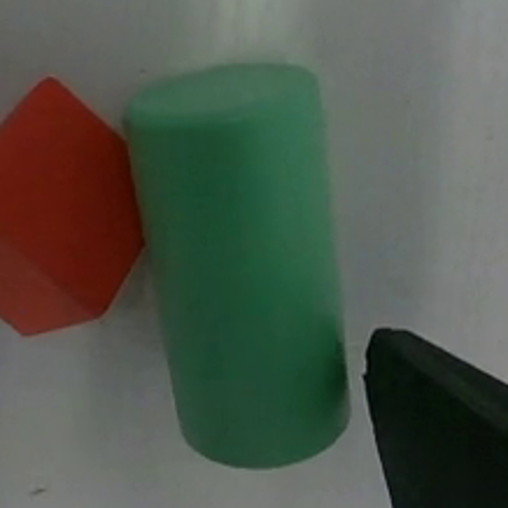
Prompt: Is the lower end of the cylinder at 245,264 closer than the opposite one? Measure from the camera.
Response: nope

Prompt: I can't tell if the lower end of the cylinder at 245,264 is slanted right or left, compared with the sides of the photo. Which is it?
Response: right

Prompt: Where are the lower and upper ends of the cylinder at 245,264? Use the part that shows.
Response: 276,466 and 214,68

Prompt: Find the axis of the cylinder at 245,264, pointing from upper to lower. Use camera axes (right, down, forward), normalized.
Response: (0.14, 0.92, 0.38)

